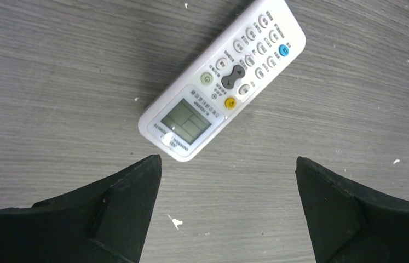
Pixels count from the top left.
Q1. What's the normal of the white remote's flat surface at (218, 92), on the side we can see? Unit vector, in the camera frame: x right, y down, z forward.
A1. (0.20, 0.39, -0.90)

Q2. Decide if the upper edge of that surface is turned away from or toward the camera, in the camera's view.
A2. Toward.

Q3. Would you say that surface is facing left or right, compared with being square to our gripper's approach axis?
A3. Right.

